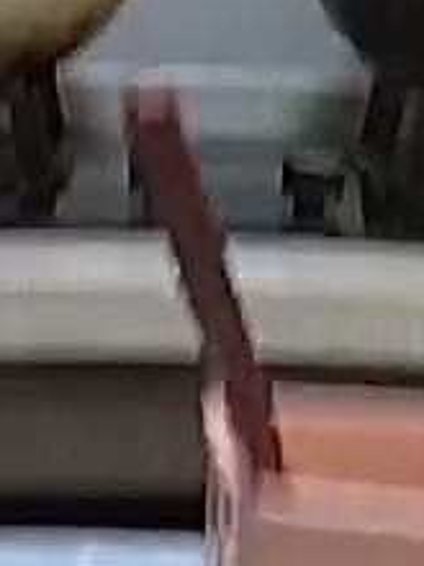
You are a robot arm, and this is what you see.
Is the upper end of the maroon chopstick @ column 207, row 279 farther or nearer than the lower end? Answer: nearer
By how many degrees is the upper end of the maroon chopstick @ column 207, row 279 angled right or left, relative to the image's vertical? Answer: left by 19°
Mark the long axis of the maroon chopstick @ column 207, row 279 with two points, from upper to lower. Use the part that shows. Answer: column 139, row 87 and column 272, row 474
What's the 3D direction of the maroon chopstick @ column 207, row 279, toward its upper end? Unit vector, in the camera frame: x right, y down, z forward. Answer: (-0.27, -0.83, -0.49)
